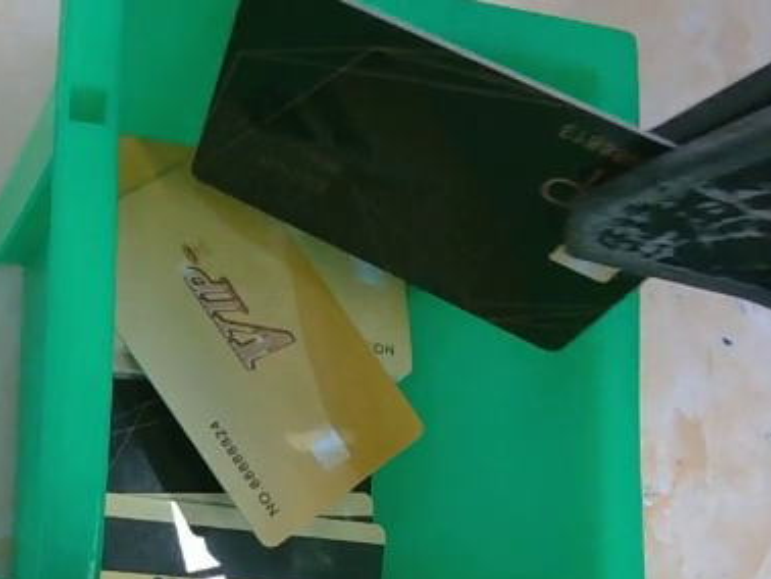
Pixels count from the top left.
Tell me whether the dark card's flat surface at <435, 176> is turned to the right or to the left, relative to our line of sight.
left
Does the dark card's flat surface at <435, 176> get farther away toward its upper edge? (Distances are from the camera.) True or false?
false
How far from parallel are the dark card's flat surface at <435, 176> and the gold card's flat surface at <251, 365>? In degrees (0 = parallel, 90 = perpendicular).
86 degrees
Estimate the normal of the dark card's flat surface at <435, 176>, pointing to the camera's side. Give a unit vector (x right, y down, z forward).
(-0.32, 0.73, -0.60)
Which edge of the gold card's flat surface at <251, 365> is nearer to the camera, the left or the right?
the left edge
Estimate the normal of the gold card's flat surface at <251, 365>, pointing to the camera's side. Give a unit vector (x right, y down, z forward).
(0.50, -0.34, -0.80)
